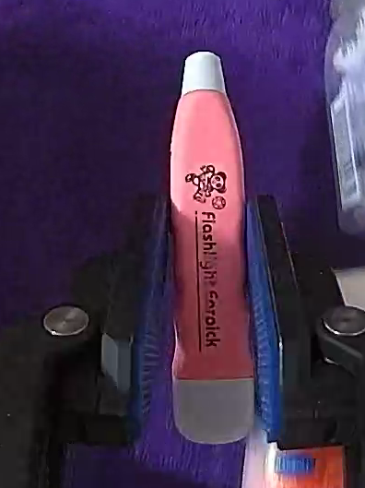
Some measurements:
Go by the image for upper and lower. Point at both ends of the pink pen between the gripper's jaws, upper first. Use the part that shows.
(202, 52) and (216, 443)

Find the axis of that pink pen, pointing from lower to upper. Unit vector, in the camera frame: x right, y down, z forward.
(-0.02, -0.98, 0.18)

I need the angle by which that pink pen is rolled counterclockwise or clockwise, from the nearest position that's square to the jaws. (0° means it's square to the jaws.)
CCW by 3 deg

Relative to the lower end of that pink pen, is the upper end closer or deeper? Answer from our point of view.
deeper

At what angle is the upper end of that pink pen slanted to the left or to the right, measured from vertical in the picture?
left by 2 deg

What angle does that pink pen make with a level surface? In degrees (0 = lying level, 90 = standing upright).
1 deg

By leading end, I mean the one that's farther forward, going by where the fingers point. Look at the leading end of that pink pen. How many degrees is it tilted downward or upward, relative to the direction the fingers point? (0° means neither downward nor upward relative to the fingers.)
up by 47 deg

